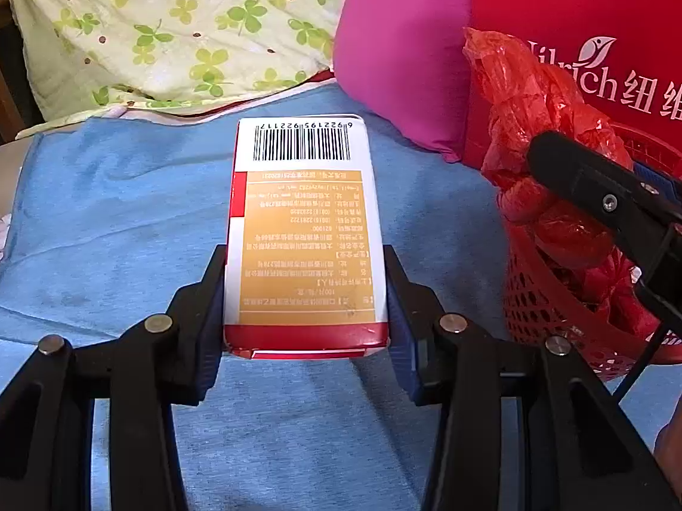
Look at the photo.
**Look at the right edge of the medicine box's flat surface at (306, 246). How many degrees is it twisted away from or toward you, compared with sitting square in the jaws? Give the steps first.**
Normal (right, down, forward): x=0.10, y=-0.31, z=-0.95
Line between the fingertips: x=0.99, y=-0.01, z=0.12
Result: 1° toward me.

